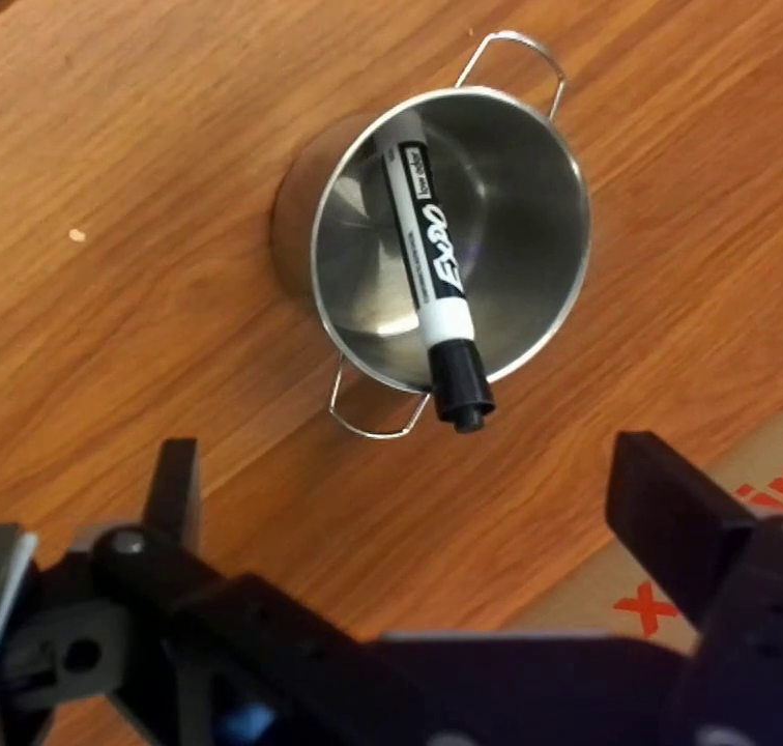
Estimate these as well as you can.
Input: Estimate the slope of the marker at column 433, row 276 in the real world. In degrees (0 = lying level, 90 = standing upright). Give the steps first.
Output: Ends: lower column 467, row 432; upper column 397, row 114
Axis, upper to lower (right, down, forward): x=0.17, y=0.93, z=-0.33
Up: x=0.33, y=0.25, z=-0.91
Result: 36°.
